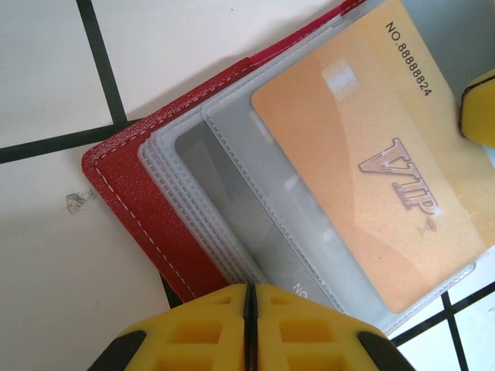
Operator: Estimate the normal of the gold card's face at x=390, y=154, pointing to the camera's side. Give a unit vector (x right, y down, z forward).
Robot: (0.17, 0.03, -0.98)
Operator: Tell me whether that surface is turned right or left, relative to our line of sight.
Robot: Right
